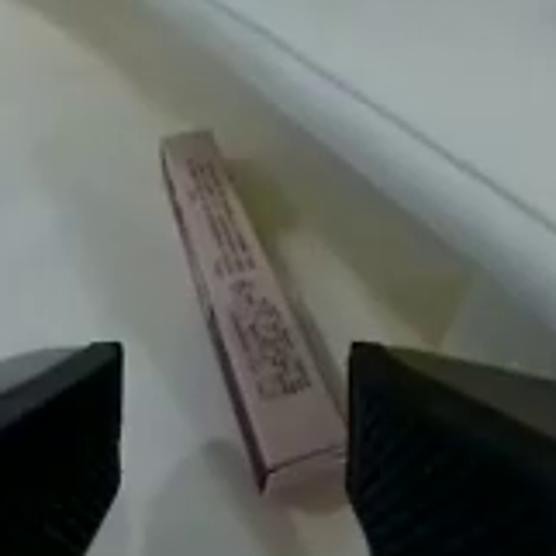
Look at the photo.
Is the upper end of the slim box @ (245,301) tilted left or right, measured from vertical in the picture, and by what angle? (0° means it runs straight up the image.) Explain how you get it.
Ends: upper (178,132); lower (320,483)
Result: Left by 22°
